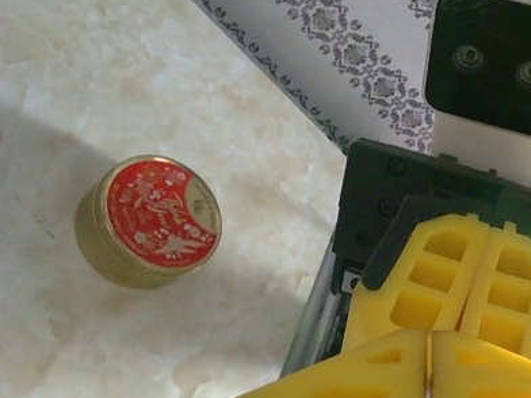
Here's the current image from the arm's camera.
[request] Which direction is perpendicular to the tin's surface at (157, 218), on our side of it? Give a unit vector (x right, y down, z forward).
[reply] (0.61, -0.41, -0.67)
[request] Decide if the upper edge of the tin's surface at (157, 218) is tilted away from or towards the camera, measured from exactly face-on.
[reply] away
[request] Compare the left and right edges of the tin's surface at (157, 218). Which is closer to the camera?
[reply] left
